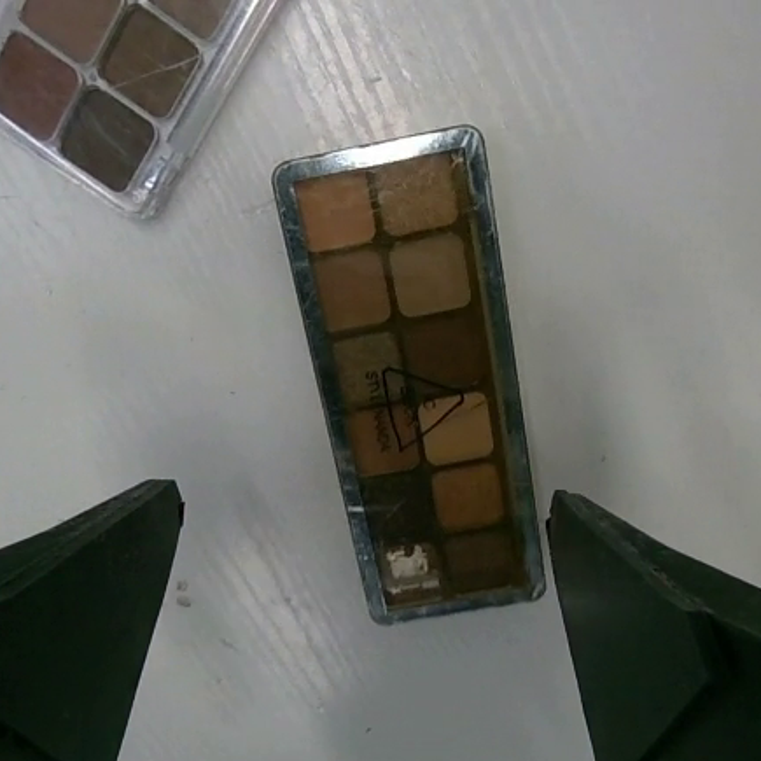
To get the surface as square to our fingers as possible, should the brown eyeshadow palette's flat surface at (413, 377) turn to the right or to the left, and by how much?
0 degrees
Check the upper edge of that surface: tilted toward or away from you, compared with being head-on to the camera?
Toward me
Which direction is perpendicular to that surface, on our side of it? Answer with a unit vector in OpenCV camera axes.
[-0.01, 0.23, -0.97]
